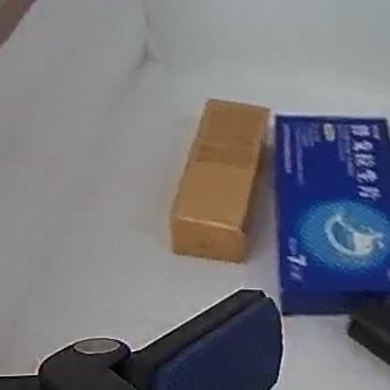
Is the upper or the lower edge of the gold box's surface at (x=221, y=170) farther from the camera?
upper

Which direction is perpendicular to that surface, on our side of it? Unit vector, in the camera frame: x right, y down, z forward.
[-0.03, -0.71, -0.70]

